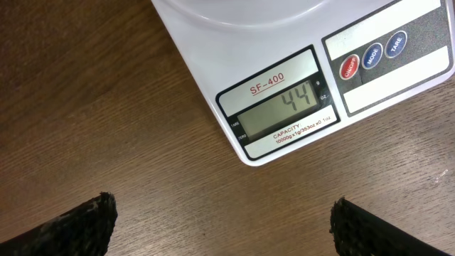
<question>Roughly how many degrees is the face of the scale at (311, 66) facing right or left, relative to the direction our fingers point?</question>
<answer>0°</answer>
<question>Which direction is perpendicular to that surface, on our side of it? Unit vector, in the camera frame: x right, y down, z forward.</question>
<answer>x=0.00, y=0.36, z=-0.93</answer>
